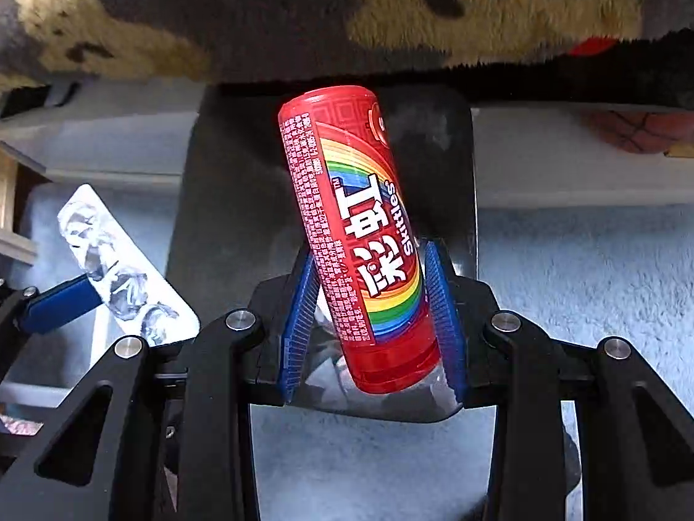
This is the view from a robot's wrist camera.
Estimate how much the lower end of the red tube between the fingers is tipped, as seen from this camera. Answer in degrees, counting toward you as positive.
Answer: -13
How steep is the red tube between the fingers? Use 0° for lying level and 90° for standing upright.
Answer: 25 deg
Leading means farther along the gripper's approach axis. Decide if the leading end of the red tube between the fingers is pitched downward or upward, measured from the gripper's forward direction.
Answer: upward
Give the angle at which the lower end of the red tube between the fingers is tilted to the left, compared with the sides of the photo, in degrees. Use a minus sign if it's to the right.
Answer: -15
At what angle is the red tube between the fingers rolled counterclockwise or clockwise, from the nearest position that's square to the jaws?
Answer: 15 deg counterclockwise
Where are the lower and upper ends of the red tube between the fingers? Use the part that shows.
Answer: [403, 389] and [322, 88]
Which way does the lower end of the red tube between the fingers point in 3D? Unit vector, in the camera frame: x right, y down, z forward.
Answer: x=0.26, y=0.94, z=0.23
